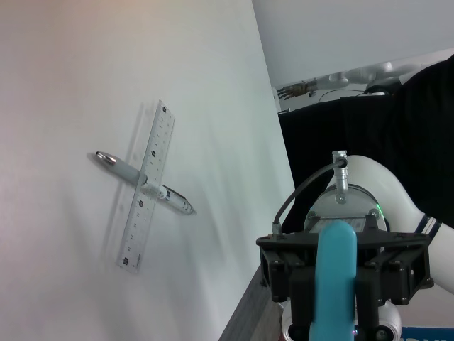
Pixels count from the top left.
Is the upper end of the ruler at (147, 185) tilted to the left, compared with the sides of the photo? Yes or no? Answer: no
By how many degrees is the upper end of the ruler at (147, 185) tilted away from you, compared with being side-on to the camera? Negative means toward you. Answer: 27
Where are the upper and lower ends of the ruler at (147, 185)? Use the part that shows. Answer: (167, 103) and (125, 271)
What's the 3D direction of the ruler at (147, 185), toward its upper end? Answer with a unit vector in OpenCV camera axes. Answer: x=0.13, y=-0.86, z=0.50
